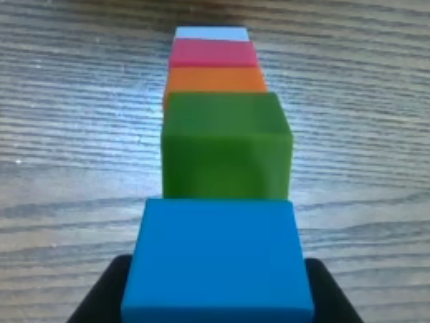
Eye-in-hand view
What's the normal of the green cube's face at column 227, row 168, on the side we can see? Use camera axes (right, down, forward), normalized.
x=-0.05, y=0.32, z=-0.95

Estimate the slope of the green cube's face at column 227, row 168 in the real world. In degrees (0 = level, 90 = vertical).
7°.

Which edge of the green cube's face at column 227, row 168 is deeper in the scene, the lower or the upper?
Lower.

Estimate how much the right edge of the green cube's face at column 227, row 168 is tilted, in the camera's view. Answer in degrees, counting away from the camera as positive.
-2

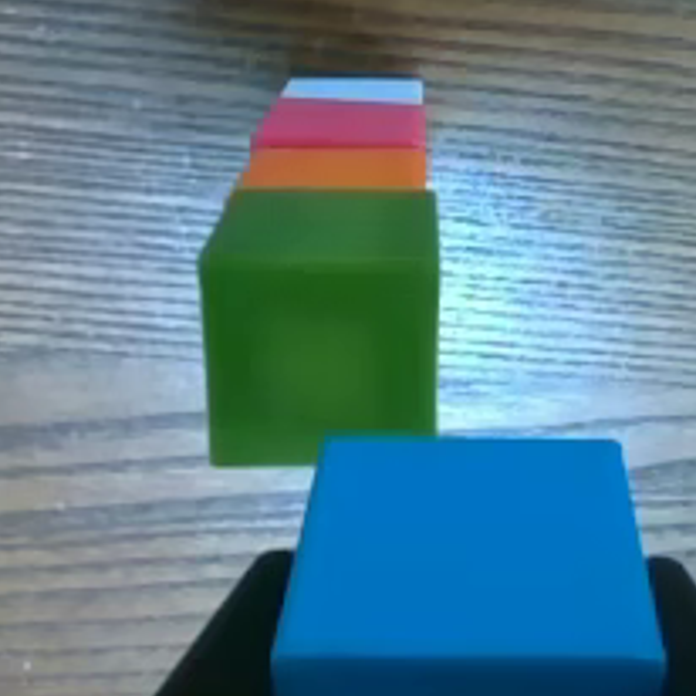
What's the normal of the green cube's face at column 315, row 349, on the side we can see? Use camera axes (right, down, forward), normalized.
x=-0.10, y=0.40, z=-0.91

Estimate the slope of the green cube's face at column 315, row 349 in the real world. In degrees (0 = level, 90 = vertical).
2°.

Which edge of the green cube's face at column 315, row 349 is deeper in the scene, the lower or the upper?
Lower.

